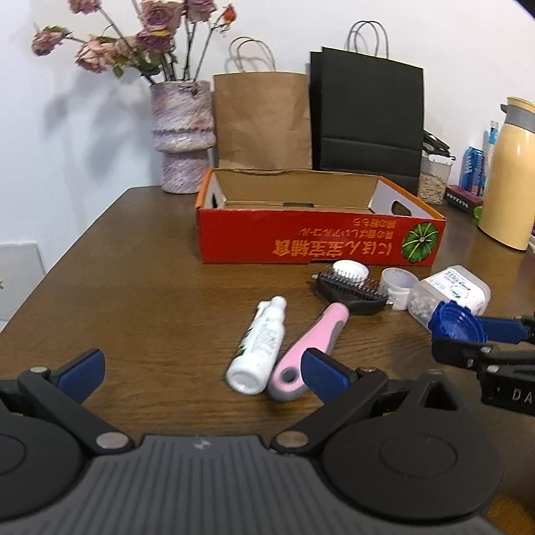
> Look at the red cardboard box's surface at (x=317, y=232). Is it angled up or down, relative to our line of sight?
Down.
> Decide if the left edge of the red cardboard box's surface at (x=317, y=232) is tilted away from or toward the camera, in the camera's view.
Toward the camera.
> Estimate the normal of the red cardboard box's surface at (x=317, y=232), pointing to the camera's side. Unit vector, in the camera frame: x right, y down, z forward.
(0.10, 0.55, -0.83)
